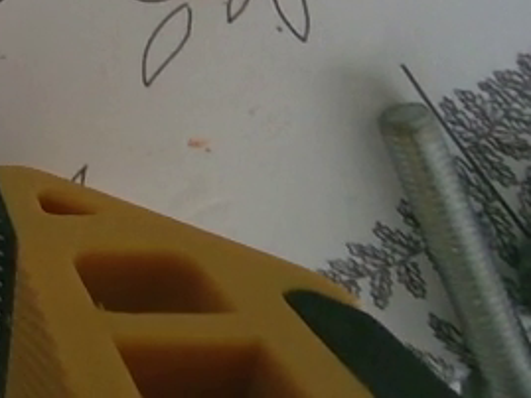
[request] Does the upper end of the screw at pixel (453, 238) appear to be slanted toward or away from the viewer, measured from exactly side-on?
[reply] Toward the viewer
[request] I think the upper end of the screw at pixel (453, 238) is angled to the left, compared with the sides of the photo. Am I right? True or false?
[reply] True
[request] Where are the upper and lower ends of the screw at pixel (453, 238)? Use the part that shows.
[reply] (403, 104) and (515, 397)
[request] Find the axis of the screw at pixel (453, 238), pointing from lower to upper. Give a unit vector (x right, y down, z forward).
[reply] x=-0.26, y=-0.81, z=-0.53
